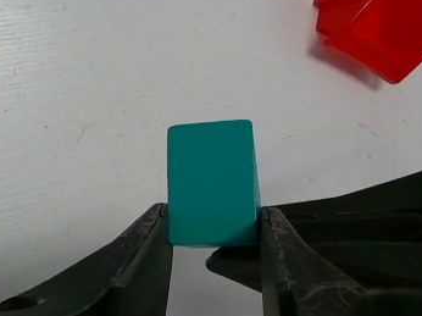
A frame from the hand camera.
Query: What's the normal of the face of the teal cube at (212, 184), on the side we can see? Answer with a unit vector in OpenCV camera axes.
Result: [-0.18, -0.19, -0.97]
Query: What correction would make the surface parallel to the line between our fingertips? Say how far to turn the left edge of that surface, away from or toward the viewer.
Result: Turn it toward the viewer by 7°
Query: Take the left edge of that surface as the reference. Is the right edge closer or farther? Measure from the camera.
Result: Closer
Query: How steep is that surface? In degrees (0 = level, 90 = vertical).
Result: 47°
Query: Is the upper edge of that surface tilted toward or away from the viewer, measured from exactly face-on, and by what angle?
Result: Away by 8°
